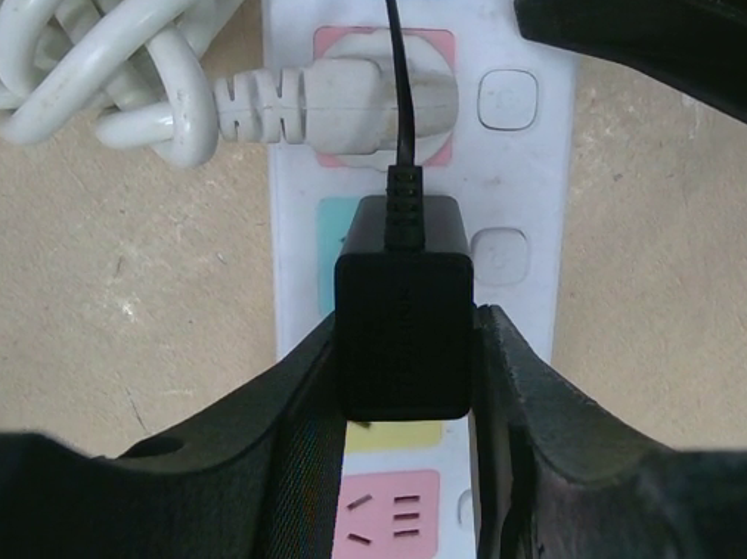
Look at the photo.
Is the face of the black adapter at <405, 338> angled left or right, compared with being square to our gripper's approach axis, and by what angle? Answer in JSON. {"direction": "right", "degrees": 6}
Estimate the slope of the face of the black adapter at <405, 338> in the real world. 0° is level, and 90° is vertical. 5°
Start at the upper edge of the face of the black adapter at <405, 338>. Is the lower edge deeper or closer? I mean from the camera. Deeper
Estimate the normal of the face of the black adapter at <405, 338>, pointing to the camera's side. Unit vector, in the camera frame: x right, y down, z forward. x=-0.03, y=0.33, z=-0.94
